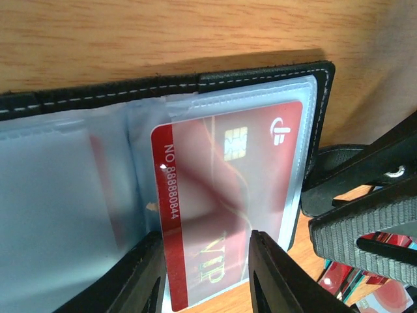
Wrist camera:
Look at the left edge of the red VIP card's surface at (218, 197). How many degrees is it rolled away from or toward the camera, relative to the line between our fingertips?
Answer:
toward the camera by 28 deg
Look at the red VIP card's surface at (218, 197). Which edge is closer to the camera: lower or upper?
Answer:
the upper edge
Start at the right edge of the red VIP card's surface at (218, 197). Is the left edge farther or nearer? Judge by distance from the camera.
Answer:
nearer
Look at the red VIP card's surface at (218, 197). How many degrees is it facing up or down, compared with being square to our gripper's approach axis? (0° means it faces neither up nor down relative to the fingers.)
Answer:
down by 1 deg
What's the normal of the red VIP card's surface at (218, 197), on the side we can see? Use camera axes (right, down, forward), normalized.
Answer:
[0.46, 0.41, -0.79]
